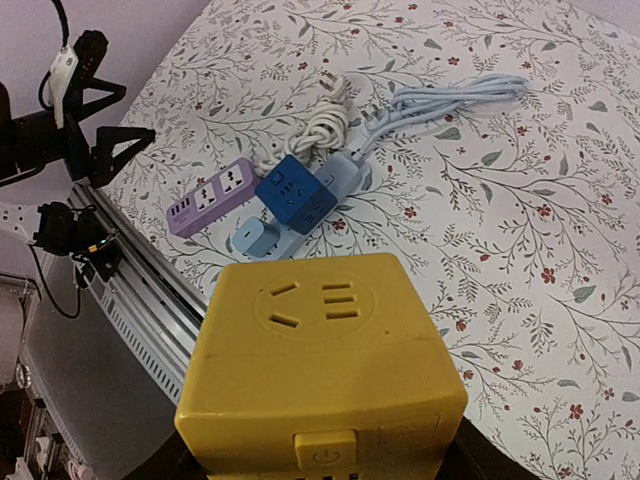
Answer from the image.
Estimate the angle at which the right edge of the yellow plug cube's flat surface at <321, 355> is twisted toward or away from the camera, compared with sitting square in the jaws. away by 1 degree
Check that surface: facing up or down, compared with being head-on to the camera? up
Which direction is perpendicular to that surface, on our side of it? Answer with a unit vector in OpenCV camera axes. [-0.01, -0.87, -0.49]
